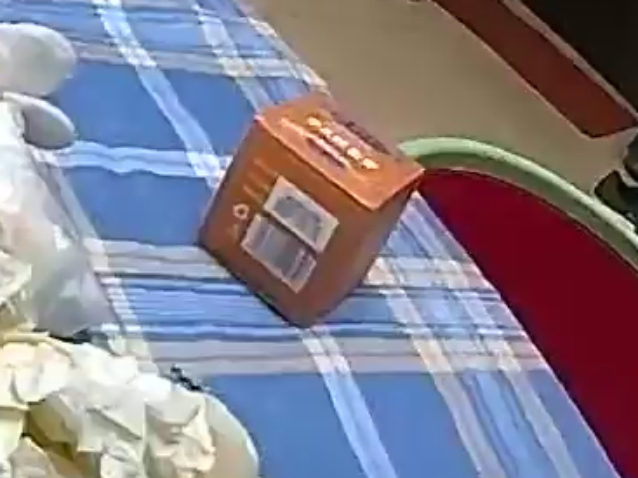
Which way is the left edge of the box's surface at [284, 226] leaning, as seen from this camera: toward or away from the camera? away
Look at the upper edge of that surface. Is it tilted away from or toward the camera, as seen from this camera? toward
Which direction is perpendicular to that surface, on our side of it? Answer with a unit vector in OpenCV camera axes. x=-0.38, y=0.26, z=-0.89
